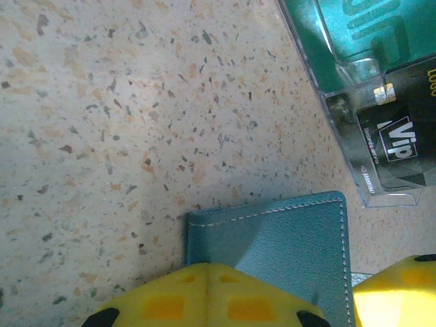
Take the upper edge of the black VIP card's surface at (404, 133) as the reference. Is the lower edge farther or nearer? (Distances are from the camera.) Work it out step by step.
Normal (right, down, forward): [-0.23, 0.66, -0.71]
Result: farther
